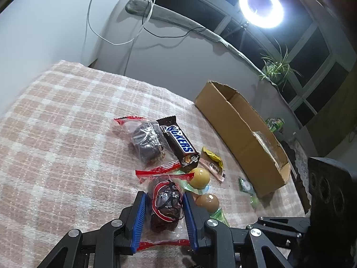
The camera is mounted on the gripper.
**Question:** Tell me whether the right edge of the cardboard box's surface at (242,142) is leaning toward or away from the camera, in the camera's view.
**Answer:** toward

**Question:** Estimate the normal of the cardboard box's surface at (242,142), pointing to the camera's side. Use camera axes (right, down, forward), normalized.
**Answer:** [-0.73, 0.19, -0.66]

